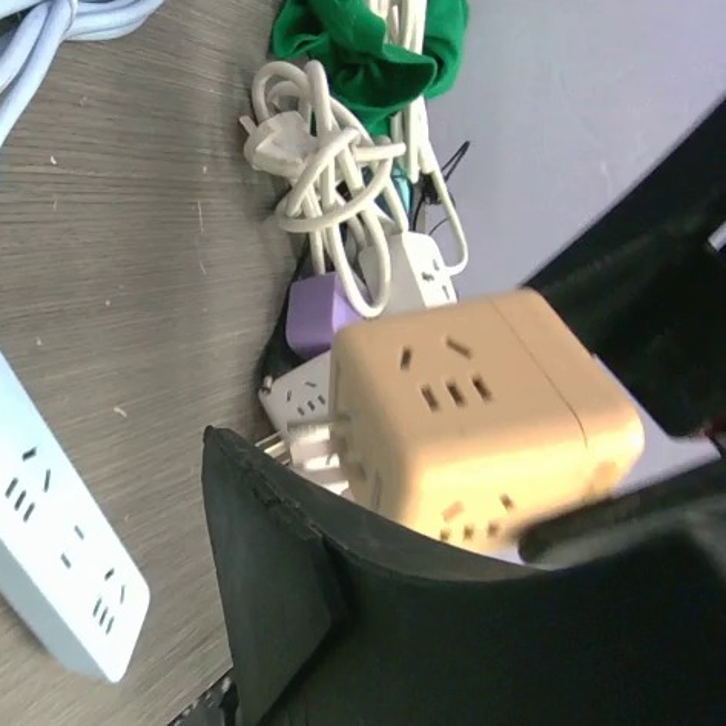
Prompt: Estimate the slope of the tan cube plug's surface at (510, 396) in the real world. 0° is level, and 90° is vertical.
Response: 72 degrees.

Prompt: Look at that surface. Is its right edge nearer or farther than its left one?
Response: Farther.

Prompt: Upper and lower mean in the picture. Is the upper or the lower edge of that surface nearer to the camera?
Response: The lower edge.

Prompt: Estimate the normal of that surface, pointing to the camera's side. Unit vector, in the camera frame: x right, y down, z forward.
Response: (0.09, -0.63, -0.77)

